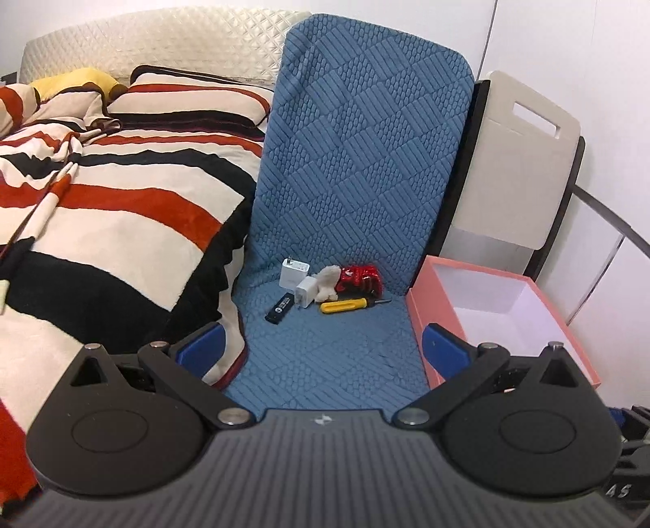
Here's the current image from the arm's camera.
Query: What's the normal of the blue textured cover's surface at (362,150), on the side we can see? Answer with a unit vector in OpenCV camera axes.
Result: (-0.04, 0.47, -0.88)
